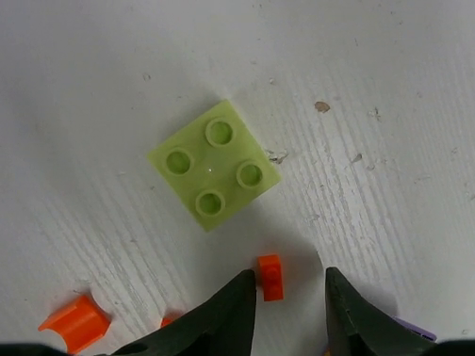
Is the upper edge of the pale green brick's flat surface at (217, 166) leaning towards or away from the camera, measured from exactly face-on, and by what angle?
6° towards the camera
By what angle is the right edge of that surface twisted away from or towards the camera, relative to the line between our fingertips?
11° away from the camera
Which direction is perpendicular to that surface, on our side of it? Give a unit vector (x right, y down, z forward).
[0.03, 0.14, -0.99]
